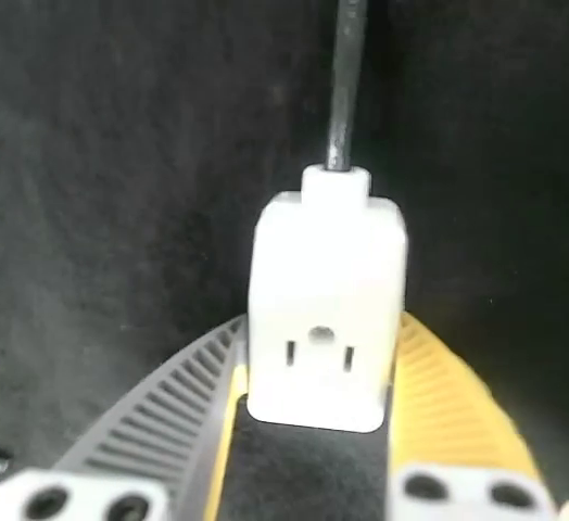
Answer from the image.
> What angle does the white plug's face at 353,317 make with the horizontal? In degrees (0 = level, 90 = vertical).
4°.
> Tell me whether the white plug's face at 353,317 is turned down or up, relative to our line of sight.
Down.
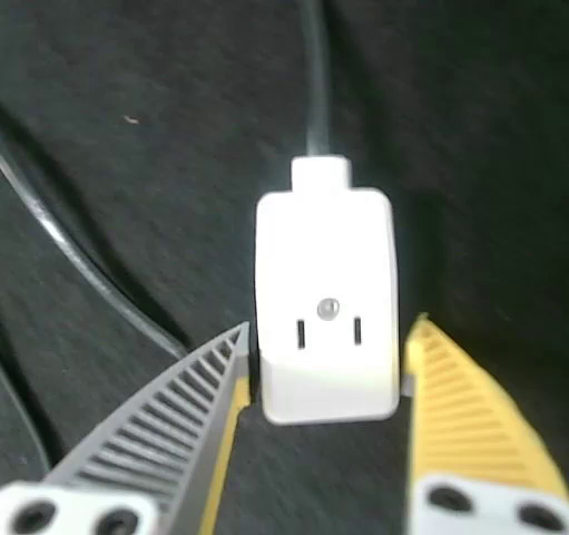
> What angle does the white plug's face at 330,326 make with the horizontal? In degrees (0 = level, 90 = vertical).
11°.
